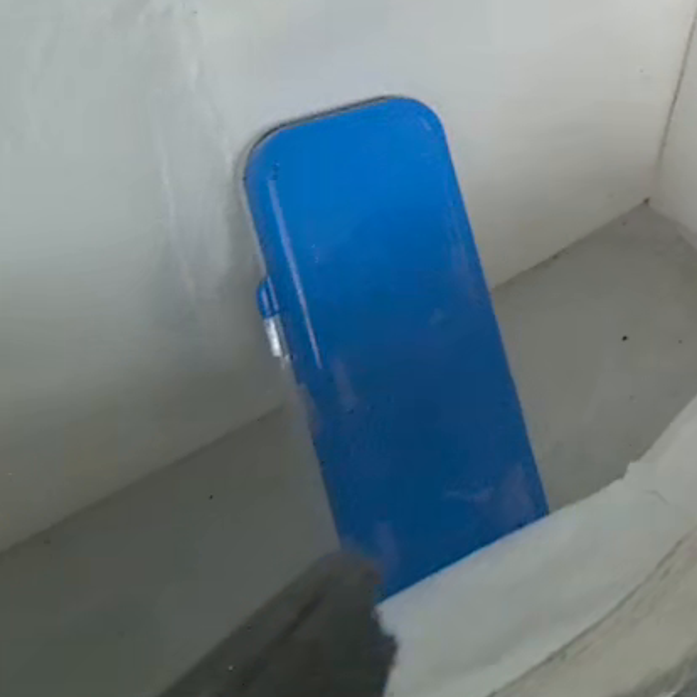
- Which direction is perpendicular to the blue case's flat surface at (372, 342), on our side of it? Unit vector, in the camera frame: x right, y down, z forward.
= [0.19, -0.16, -0.97]
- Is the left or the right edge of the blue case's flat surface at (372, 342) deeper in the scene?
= The right edge.
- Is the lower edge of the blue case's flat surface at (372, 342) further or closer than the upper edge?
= Closer.
